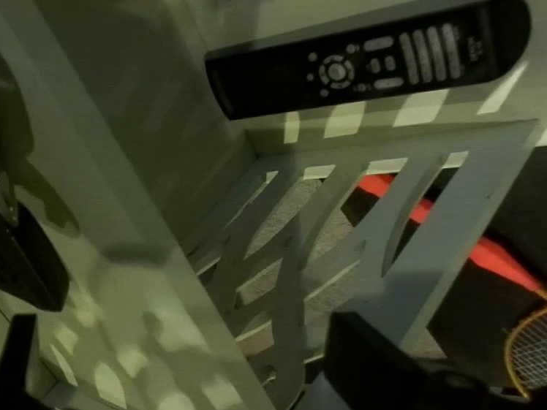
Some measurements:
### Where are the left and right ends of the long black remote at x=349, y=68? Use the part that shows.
x=208, y=95 and x=530, y=35

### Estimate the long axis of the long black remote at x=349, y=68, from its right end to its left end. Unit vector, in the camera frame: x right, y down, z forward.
x=-0.79, y=-0.05, z=0.61

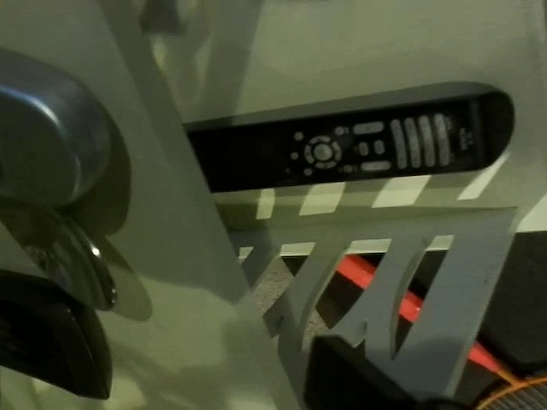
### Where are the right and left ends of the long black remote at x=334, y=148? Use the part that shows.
x=513, y=127 and x=191, y=166

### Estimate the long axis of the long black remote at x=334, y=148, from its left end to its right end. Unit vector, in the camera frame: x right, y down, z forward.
x=0.87, y=-0.02, z=-0.50

